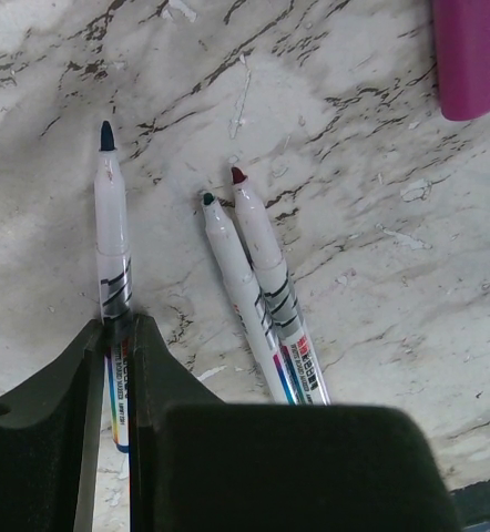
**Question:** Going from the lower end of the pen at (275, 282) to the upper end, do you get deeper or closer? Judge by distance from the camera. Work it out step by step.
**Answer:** Ends: upper (234, 167); lower (318, 406)
Axis, lower to upper (right, down, forward): x=-0.29, y=-0.75, z=-0.59
Result: Closer

